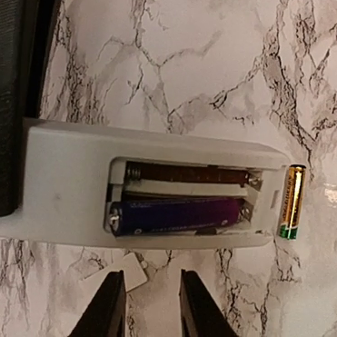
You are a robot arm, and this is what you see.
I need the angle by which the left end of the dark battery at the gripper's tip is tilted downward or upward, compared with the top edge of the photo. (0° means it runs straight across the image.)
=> 3° downward
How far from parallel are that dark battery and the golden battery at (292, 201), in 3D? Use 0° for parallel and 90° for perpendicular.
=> 81°
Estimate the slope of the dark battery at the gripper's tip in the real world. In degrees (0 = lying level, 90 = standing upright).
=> 49°
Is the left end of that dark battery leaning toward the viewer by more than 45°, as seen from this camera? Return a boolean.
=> false
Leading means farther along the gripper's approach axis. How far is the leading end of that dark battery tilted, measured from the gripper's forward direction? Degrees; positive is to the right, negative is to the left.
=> 74
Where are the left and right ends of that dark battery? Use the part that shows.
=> (108, 218) and (243, 211)
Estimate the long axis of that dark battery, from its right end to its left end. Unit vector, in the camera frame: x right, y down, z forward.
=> [-0.92, -0.01, -0.38]
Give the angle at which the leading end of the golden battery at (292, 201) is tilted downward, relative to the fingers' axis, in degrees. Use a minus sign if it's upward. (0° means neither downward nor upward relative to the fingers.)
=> -54
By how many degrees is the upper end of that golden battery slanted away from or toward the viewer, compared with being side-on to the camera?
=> 1° away from the viewer
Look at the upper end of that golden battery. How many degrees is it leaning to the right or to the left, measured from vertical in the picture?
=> 7° to the right
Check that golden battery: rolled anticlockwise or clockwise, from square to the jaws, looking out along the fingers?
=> clockwise
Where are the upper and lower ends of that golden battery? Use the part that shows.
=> (296, 165) and (287, 238)
